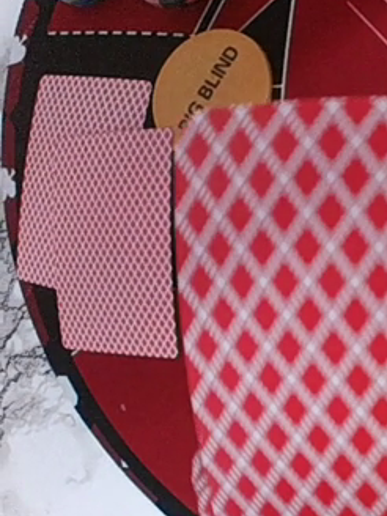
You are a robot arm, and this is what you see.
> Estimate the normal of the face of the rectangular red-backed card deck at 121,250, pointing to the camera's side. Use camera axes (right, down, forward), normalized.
[-0.48, 0.14, -0.87]
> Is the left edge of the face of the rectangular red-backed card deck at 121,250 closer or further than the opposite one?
Further
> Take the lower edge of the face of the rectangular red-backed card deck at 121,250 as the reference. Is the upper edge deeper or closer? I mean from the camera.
Closer
